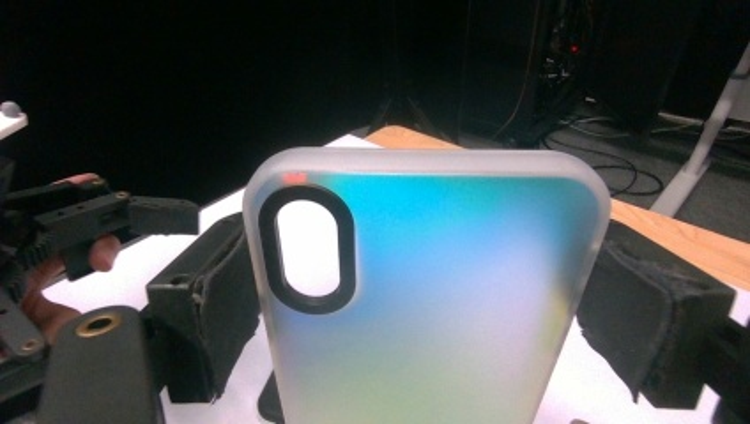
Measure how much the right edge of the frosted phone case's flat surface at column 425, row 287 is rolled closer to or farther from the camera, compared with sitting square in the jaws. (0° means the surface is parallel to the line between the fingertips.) 0 degrees
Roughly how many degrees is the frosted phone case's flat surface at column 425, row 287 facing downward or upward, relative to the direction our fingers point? 9 degrees down
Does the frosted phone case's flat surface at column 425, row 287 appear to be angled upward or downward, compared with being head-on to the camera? down
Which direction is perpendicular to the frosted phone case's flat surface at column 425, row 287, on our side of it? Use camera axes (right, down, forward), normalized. [0.00, 0.45, -0.89]
